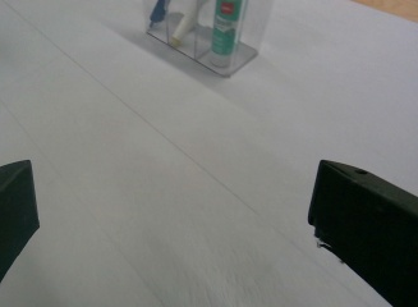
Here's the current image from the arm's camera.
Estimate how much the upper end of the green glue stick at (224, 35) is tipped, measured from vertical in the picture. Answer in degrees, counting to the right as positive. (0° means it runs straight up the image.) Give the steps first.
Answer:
Ends: upper (228, 0); lower (220, 67)
Result: 7
